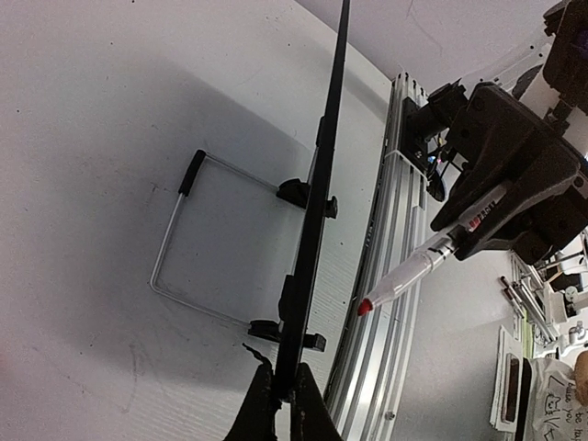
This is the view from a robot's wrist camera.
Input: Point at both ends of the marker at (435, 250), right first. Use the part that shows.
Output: (508, 182) and (357, 312)
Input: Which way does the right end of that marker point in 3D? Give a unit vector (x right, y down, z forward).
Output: x=0.82, y=-0.44, z=0.36
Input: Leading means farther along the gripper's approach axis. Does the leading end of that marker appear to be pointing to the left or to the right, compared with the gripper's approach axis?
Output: To the right.
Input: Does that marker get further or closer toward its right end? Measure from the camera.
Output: Further.
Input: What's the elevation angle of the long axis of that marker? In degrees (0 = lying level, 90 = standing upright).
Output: 18 deg.
